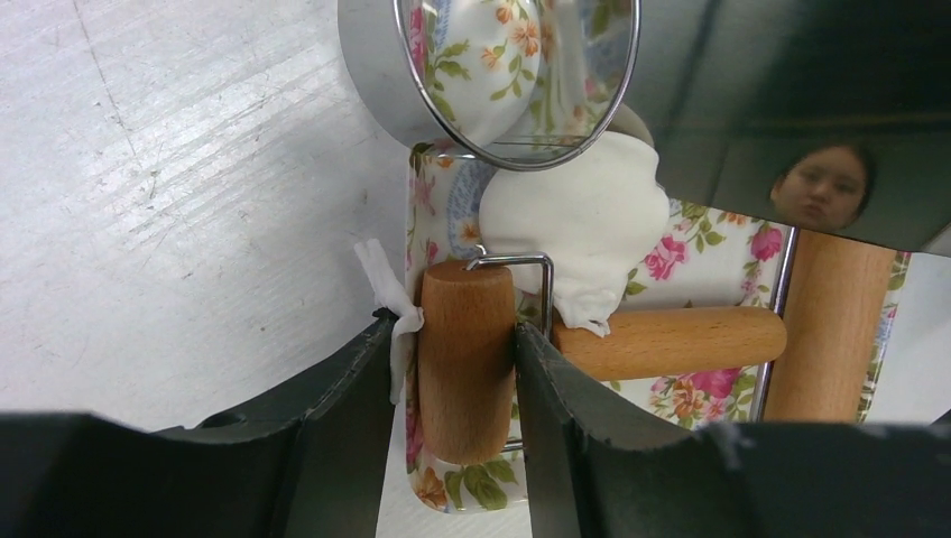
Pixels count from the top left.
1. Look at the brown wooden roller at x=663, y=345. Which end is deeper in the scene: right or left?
The right end
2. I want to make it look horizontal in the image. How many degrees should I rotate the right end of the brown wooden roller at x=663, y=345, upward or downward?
Turn it downward by 6°
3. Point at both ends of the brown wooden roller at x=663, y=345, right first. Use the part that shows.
x=785, y=332 and x=556, y=357
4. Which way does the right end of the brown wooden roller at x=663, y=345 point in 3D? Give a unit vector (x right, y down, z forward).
(0.97, -0.06, 0.23)
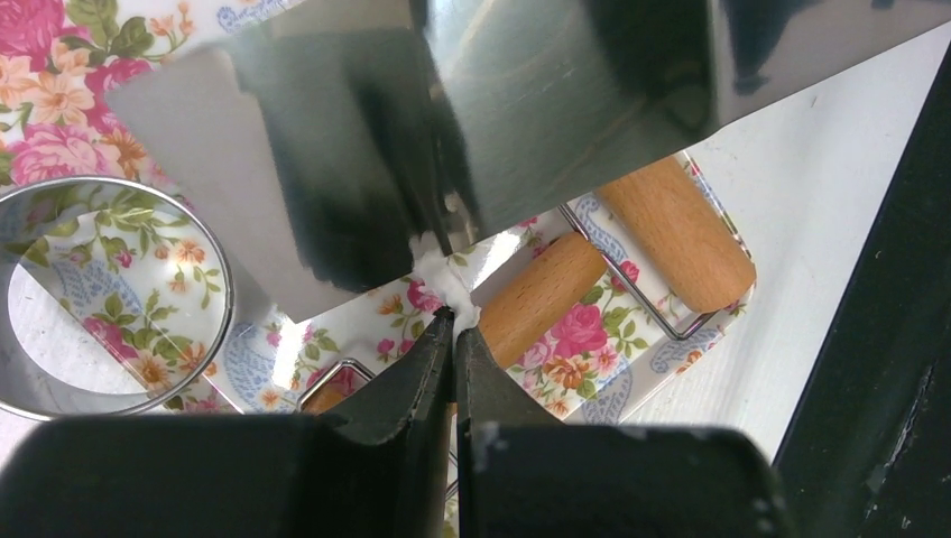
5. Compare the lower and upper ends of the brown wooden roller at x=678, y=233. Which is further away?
The lower end
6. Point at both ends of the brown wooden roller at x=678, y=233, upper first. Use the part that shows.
x=630, y=165 and x=729, y=304
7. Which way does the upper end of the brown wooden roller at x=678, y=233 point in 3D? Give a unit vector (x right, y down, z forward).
(-0.63, -0.75, -0.19)
